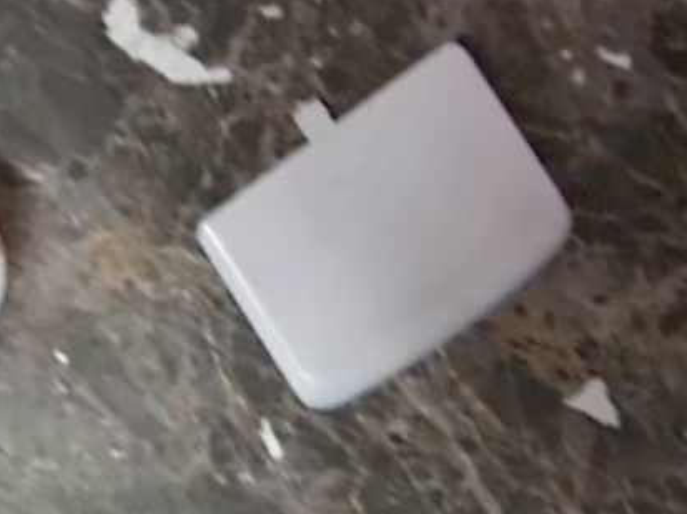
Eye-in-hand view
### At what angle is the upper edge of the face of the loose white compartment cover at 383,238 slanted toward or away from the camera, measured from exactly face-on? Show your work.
Normal (right, down, forward): [0.11, 0.15, -0.98]
Result: Toward the camera by 8 deg.

